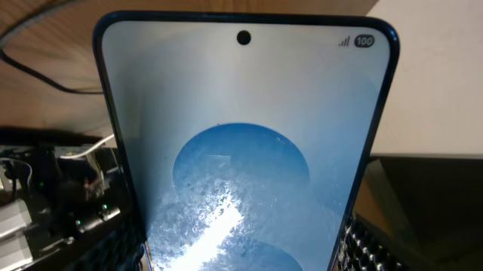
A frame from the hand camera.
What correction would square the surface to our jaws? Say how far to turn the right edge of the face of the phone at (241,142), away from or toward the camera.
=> turn it 2 deg away from the camera
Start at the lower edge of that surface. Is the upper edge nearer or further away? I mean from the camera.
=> nearer
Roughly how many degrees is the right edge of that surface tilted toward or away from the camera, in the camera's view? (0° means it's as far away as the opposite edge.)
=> 3 deg toward the camera
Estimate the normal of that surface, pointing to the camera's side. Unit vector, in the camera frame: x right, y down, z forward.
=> (-0.05, 0.40, -0.92)
